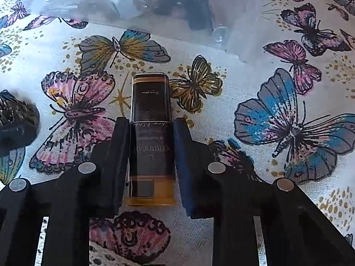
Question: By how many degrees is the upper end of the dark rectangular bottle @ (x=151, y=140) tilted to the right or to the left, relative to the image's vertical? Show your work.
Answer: Ends: upper (x=150, y=73); lower (x=153, y=206)
Result: to the left by 2°

